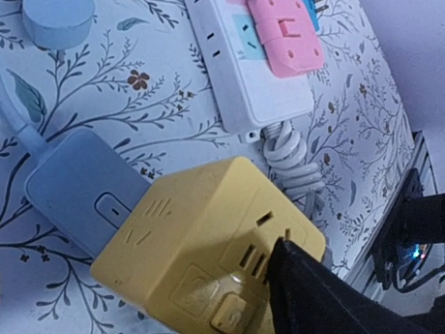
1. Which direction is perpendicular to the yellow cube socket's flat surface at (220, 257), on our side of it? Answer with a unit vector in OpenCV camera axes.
x=0.57, y=-0.17, z=-0.81
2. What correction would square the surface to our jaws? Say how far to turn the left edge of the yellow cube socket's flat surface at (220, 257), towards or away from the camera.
turn it away from the camera by 20°
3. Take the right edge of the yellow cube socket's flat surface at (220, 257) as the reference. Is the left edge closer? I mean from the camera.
yes
